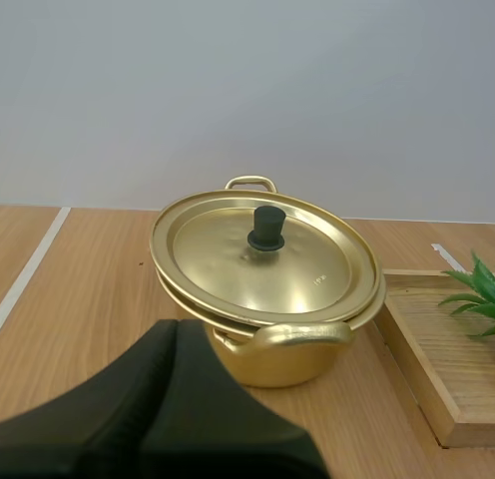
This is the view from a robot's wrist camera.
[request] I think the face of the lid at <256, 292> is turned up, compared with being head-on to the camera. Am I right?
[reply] Yes
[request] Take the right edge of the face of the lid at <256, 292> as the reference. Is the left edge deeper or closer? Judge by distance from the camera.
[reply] Closer
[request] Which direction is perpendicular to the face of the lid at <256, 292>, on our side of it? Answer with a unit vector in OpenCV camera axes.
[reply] [0.10, -0.83, -0.54]
